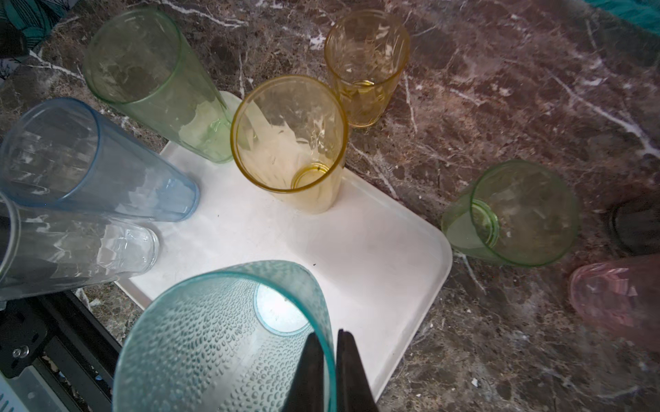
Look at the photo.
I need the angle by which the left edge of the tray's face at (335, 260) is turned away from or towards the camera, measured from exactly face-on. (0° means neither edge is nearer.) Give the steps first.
Normal (right, down, forward): (-0.07, -0.21, -0.98)
Result: 3 degrees away
